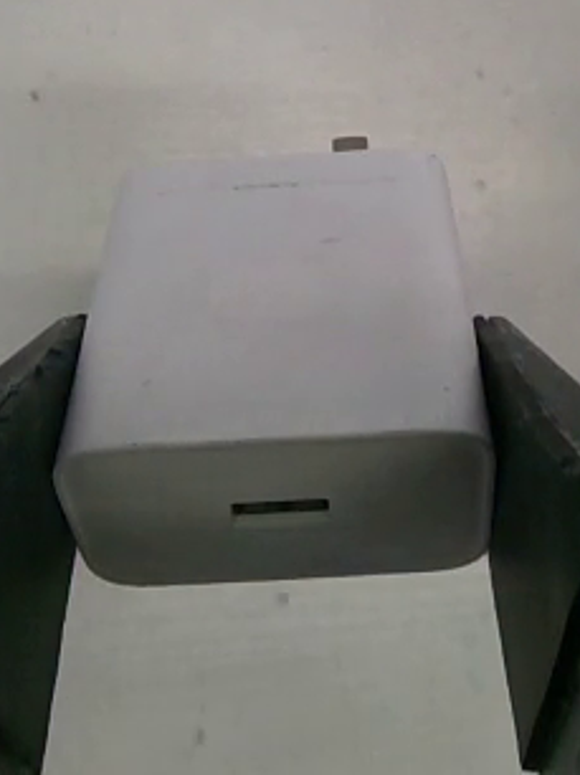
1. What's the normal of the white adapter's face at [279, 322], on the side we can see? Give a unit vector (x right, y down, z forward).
x=-0.07, y=-0.63, z=-0.78
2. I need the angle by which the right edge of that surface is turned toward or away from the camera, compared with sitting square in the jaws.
toward by 3°
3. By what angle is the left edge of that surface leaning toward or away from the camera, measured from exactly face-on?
away by 6°
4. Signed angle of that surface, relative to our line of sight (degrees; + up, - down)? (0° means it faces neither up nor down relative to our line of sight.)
43
